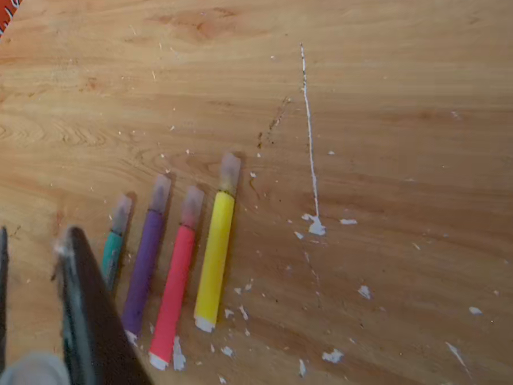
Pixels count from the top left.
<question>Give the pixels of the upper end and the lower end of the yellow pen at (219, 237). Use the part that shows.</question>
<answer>(232, 154) and (203, 330)</answer>
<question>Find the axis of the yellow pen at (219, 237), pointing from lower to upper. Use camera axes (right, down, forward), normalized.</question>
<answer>[0.19, -0.91, 0.37]</answer>
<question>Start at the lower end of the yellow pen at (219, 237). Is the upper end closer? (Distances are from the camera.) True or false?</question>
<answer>false</answer>
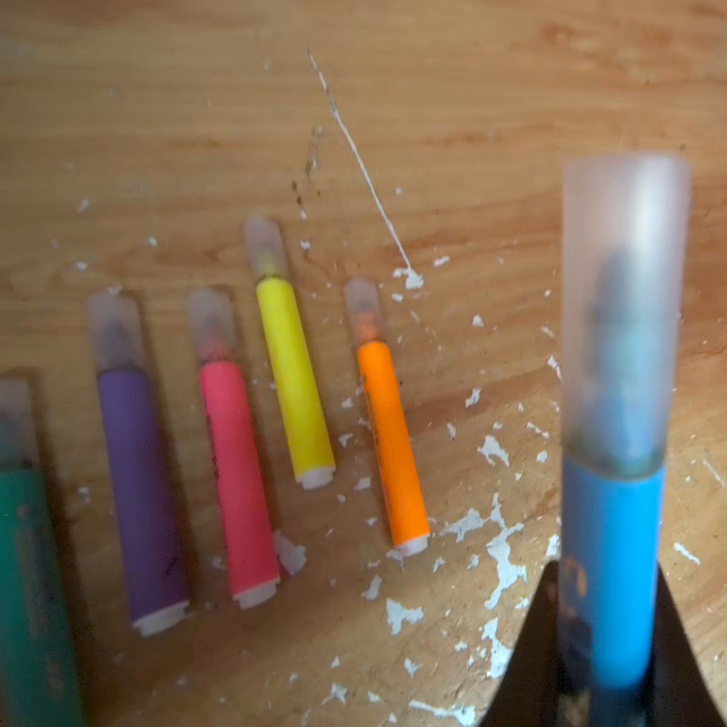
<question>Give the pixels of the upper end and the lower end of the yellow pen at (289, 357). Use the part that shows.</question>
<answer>(257, 218) and (319, 486)</answer>
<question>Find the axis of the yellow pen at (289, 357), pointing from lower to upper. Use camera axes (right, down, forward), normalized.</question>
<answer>[-0.24, -0.90, 0.36]</answer>
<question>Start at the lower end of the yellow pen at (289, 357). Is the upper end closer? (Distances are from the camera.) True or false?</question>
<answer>false</answer>
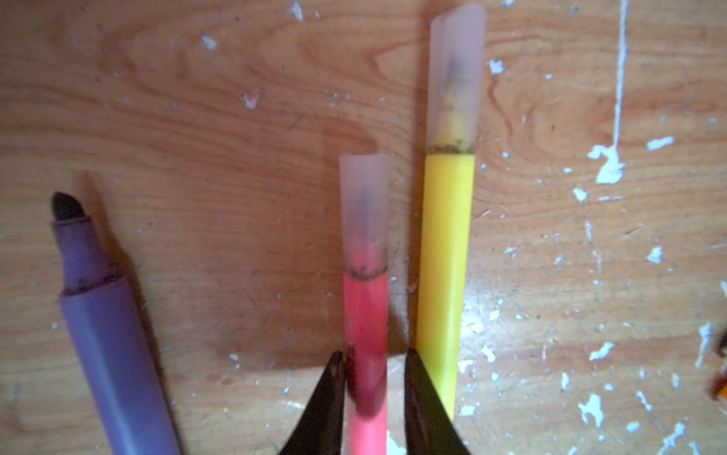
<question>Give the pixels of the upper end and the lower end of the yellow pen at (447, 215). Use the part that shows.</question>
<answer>(461, 5) and (434, 414)</answer>
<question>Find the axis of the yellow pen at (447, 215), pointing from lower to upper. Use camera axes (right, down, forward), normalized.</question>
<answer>[0.00, -0.97, -0.23]</answer>
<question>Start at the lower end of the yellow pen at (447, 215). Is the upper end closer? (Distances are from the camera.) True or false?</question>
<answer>true</answer>
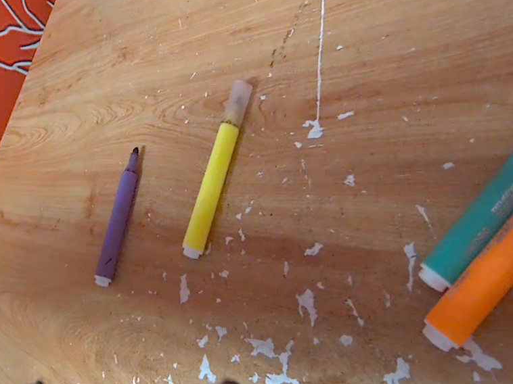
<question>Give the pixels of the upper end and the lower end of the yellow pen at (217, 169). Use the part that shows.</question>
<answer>(244, 80) and (190, 258)</answer>
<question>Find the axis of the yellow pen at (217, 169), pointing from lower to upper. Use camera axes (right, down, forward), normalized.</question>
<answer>[0.28, -0.93, 0.24]</answer>
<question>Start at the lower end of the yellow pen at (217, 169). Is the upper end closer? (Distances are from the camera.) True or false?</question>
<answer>false</answer>
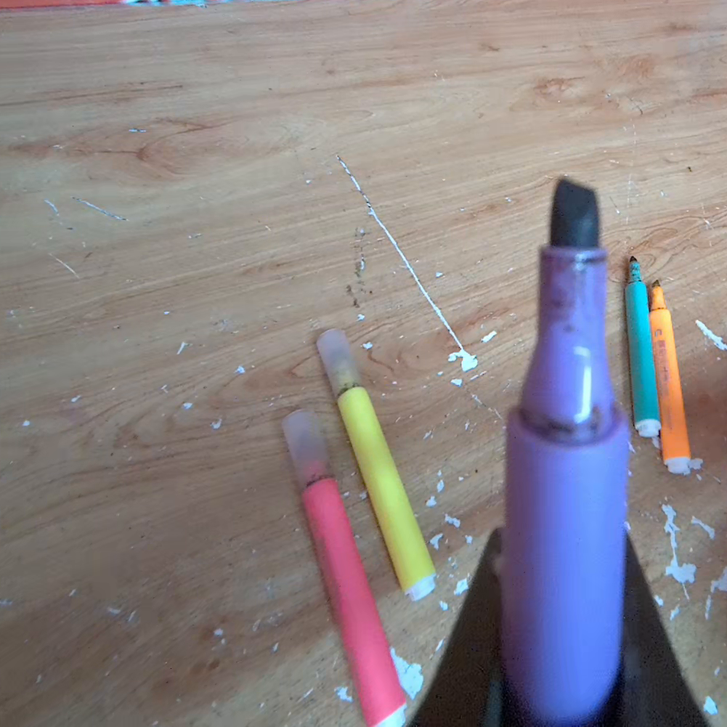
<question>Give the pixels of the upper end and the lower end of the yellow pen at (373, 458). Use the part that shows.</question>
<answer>(327, 330) and (423, 597)</answer>
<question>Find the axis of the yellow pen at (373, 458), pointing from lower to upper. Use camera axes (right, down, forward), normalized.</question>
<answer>[-0.35, -0.85, 0.41]</answer>
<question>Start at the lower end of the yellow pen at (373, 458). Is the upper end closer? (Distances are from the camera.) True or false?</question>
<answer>false</answer>
